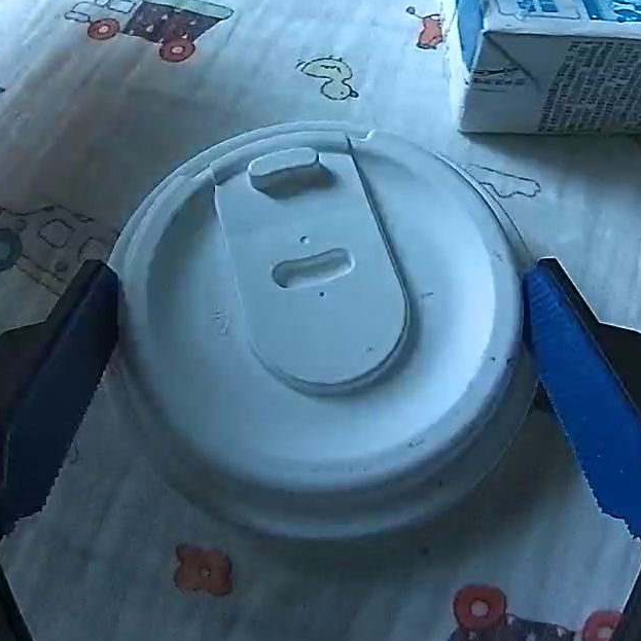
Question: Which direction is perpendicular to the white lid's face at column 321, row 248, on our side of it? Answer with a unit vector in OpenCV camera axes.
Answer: x=-0.01, y=-0.28, z=-0.96

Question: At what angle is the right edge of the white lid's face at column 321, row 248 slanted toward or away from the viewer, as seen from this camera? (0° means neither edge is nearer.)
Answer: toward by 1°

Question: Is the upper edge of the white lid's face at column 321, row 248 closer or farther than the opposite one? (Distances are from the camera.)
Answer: farther

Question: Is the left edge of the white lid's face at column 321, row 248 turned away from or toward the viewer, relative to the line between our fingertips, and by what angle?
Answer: away by 1°

